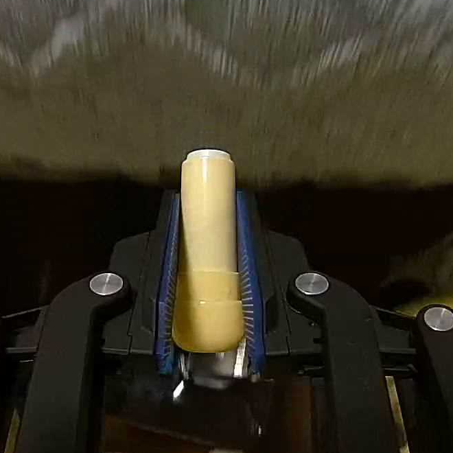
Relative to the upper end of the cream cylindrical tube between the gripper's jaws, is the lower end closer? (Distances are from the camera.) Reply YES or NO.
YES
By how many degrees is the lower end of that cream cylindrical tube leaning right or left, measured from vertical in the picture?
1° left
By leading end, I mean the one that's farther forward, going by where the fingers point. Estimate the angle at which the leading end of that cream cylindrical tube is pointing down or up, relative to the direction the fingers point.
44° up
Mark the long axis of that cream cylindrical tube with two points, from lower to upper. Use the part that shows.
206,352 and 209,149
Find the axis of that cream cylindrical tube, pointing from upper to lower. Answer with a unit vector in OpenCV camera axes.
(0.00, 0.97, -0.24)
